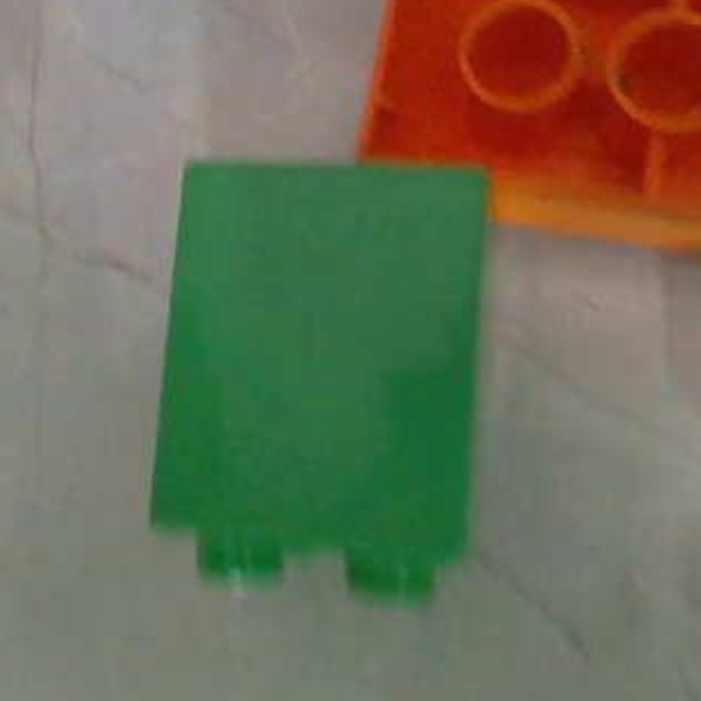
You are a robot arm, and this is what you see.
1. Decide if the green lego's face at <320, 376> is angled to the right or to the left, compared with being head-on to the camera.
To the left
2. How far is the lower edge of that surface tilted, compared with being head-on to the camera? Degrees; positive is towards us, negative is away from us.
3
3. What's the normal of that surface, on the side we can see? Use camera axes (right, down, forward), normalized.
[-0.18, -0.08, -0.98]
